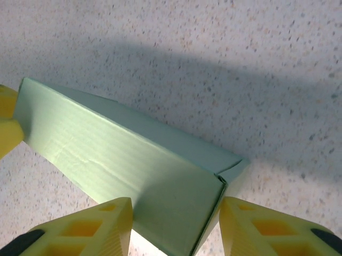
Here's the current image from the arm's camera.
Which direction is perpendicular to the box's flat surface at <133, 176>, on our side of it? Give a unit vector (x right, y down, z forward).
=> x=-0.45, y=-0.03, z=-0.89
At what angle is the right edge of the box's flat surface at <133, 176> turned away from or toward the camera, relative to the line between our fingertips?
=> 26° toward
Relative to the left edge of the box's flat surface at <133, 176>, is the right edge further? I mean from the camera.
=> No
